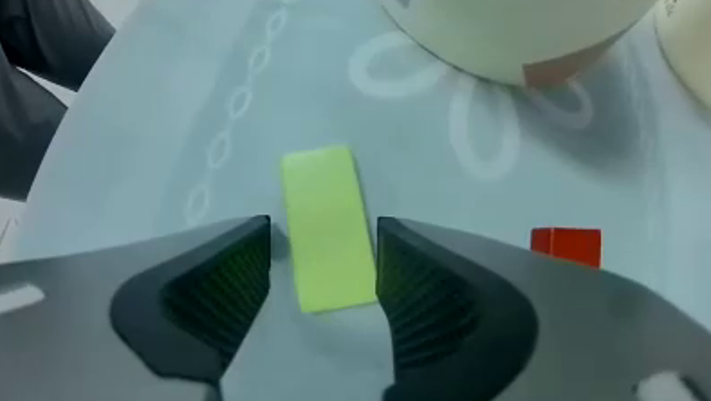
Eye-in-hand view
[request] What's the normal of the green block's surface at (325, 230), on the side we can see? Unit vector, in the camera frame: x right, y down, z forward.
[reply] (0.05, -0.02, -1.00)
